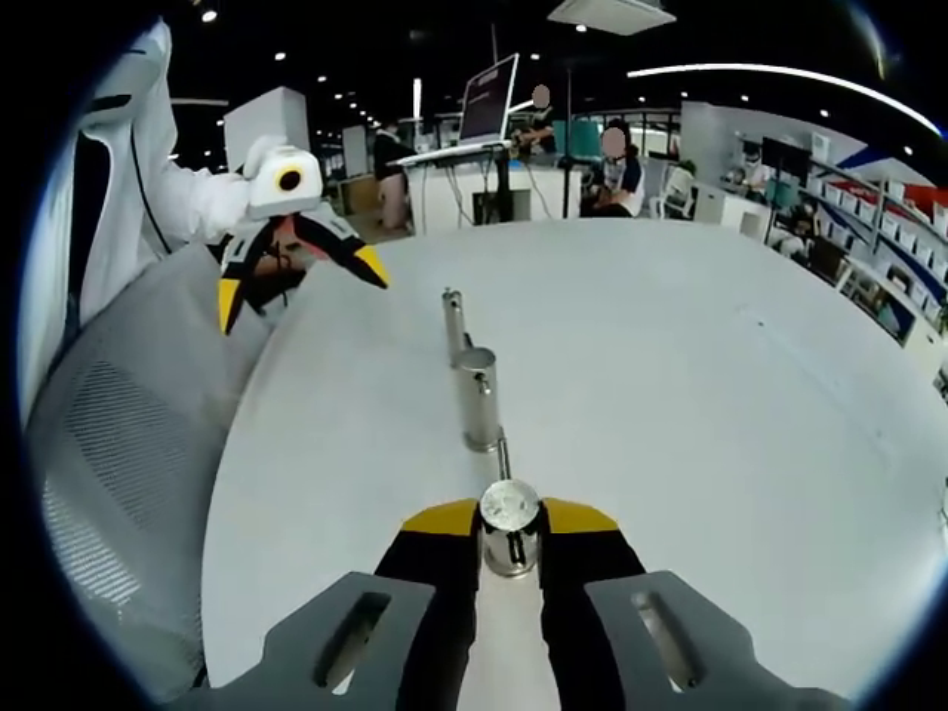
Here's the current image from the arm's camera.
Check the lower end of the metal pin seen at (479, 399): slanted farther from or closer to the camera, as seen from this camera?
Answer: Farther.
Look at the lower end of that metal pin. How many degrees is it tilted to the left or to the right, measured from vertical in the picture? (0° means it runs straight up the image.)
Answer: 7° right.
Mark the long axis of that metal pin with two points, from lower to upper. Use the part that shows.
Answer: (485, 451) and (473, 347)
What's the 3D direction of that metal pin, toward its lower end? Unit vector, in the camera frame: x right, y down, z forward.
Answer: x=0.09, y=0.78, z=0.62
